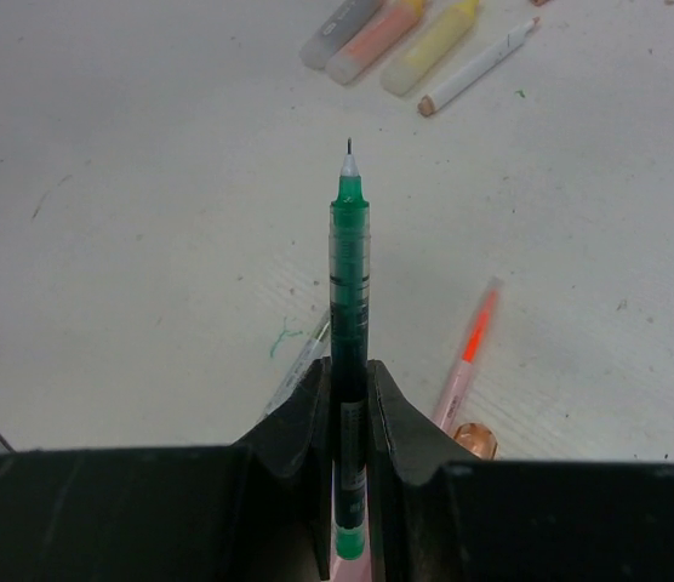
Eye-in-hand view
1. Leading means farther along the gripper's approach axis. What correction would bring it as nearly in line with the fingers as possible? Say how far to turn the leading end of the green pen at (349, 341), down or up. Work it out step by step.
Ends: upper (348, 138); lower (351, 559)
Axis, lower to upper (right, down, forward): [-0.01, -0.94, -0.33]
Fingers: [0.02, -0.76, 0.65]
Result: turn it down by 60 deg
